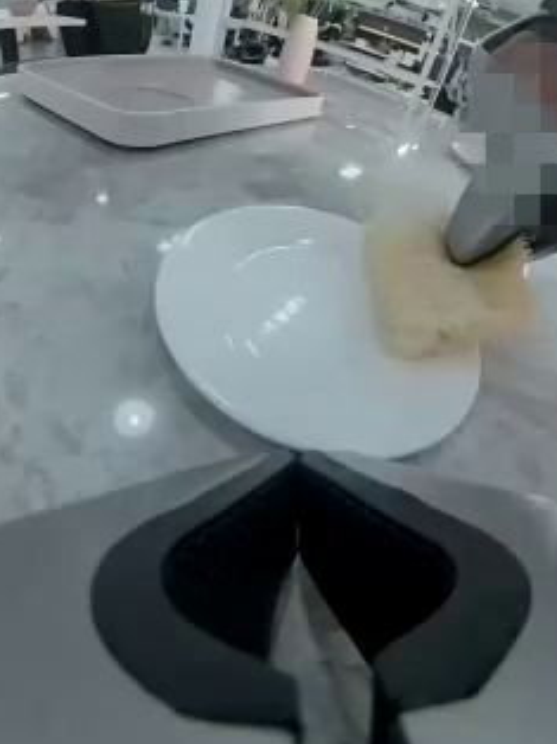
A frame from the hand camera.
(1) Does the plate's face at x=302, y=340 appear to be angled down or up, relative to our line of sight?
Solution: Up.
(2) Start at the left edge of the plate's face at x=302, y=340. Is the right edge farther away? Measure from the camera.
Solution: Yes.
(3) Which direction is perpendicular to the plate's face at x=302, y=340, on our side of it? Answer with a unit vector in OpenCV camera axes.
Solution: [0.22, -0.56, -0.80]
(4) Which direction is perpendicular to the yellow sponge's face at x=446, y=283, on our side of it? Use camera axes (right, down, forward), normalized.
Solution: [-0.25, -0.19, -0.95]
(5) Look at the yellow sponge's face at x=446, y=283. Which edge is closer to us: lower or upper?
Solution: Lower.
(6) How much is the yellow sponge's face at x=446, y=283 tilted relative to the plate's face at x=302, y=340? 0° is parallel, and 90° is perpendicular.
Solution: 36°.
